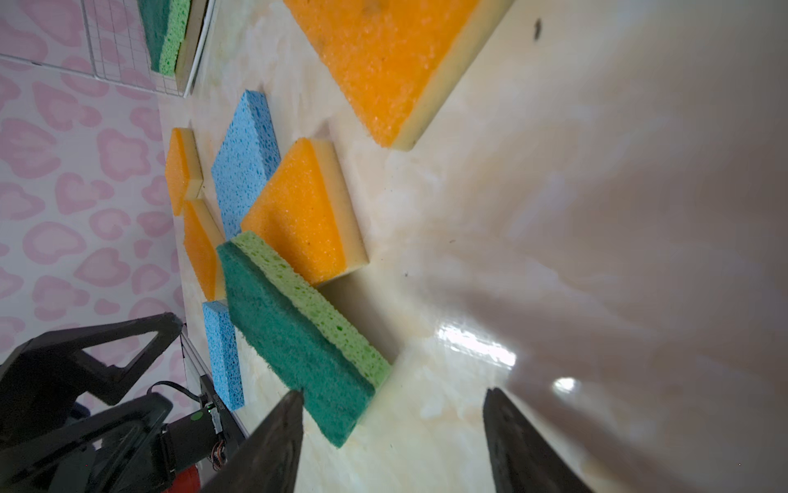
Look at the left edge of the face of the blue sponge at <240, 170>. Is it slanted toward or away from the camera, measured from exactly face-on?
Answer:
away
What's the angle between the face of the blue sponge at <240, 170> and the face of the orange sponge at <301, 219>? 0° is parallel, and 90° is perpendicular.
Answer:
2°
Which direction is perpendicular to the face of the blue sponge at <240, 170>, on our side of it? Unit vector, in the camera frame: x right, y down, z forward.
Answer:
(-0.68, 0.14, -0.72)
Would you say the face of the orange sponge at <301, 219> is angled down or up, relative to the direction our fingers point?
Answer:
up
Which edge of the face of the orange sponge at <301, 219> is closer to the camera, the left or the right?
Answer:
right
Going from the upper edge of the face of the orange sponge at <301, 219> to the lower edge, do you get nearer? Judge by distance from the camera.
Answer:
no
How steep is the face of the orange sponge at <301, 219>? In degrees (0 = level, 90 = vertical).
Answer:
2°
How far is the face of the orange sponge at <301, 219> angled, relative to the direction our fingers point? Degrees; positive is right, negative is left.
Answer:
-44
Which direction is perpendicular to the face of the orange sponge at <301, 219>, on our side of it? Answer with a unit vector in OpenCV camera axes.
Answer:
(-0.66, 0.13, -0.74)
